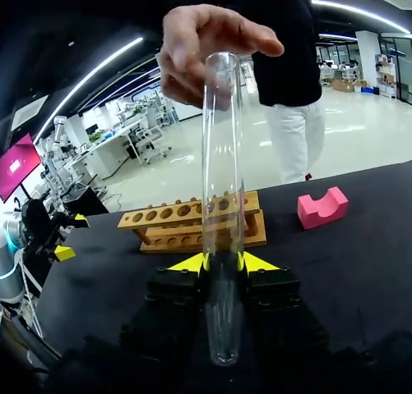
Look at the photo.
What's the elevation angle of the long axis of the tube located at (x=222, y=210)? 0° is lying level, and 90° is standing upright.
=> 47°
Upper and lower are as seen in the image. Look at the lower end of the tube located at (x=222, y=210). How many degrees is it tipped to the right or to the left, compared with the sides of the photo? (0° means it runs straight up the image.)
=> 1° right
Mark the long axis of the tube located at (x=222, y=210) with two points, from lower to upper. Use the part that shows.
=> (x=225, y=365) and (x=222, y=52)
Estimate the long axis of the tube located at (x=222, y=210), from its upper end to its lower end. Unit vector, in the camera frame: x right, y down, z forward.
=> x=0.00, y=1.00, z=-0.02
